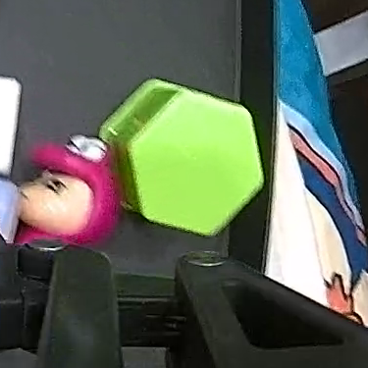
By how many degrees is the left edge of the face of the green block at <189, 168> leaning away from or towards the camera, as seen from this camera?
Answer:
15 degrees towards the camera.
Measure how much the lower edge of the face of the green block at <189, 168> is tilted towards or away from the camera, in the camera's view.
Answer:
5 degrees away from the camera.
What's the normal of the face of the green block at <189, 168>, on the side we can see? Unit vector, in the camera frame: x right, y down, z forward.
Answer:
(0.25, 0.11, -0.96)
